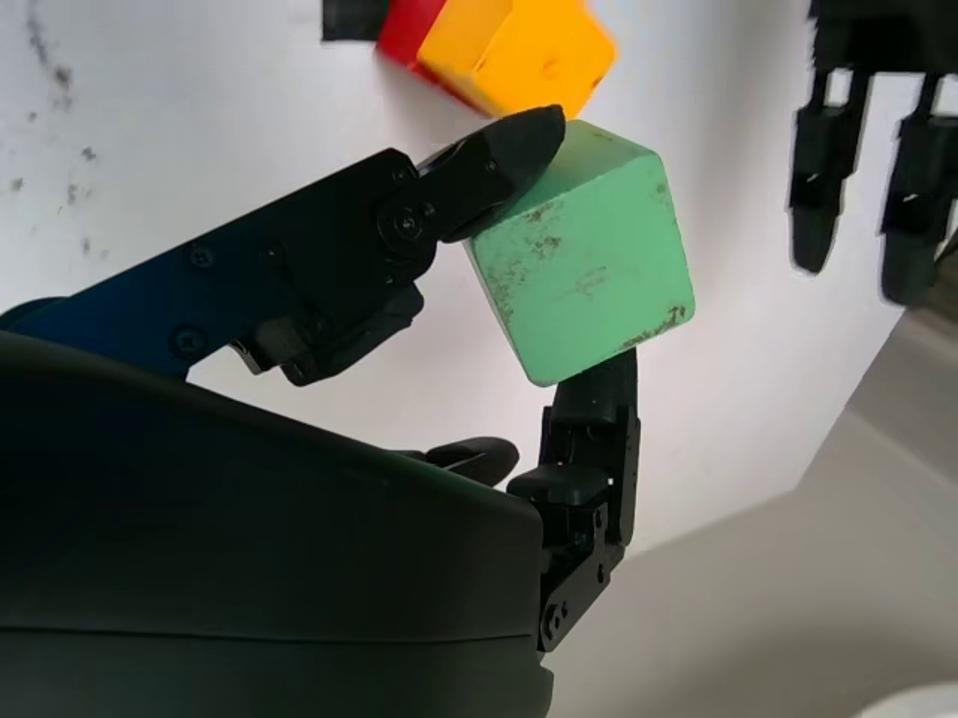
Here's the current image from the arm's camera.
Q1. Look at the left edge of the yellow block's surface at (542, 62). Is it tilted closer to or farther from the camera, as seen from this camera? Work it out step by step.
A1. Normal (right, down, forward): x=0.40, y=0.55, z=-0.74
Result: Closer to the camera.

